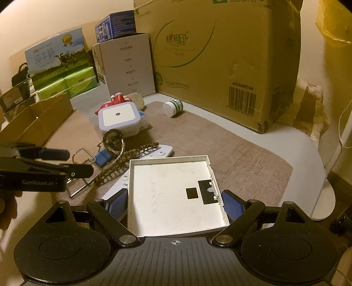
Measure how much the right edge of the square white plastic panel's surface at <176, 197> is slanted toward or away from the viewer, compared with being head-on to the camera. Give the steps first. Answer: Normal (right, down, forward): [0.05, -0.71, -0.70]
Result: 3 degrees away
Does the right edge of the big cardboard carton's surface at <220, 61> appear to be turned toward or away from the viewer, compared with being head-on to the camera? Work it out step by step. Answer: Normal (right, down, forward): [-0.76, 0.45, -0.47]
Result: Toward
